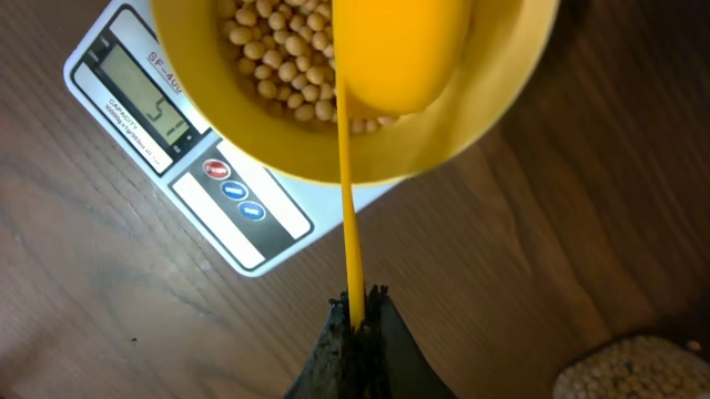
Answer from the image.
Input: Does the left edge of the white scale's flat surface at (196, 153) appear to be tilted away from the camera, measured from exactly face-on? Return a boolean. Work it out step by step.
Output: Normal (right, down, forward): [-0.14, 0.37, -0.92]
Result: True
